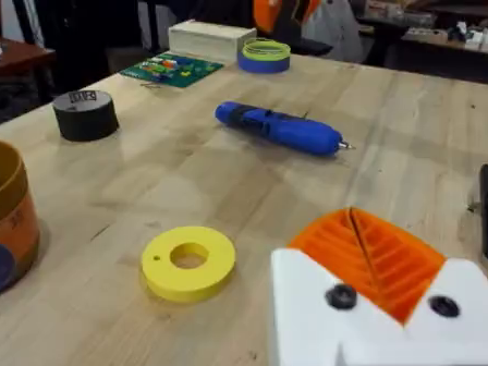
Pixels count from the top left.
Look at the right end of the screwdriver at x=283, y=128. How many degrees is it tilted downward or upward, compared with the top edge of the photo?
16° downward
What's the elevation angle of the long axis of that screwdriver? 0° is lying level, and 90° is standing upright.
2°
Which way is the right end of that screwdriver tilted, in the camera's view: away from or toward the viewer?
Toward the viewer
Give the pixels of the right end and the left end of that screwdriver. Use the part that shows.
x=352, y=147 and x=216, y=109
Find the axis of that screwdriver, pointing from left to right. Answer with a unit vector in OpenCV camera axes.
x=0.82, y=0.30, z=-0.48
